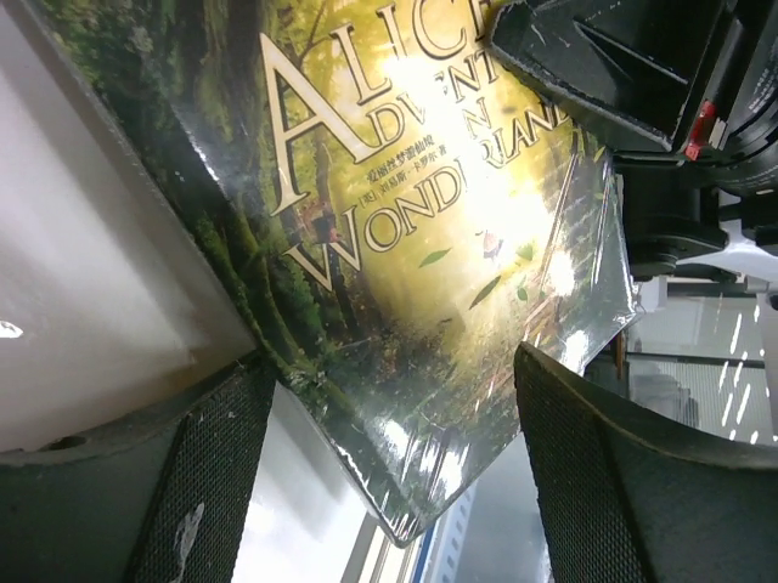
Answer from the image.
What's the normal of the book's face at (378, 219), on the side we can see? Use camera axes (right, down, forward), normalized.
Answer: [0.56, 0.22, -0.80]
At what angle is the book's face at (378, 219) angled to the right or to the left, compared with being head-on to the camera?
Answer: to the right by 33°
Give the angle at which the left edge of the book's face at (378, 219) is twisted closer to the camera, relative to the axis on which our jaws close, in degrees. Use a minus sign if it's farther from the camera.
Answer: 35
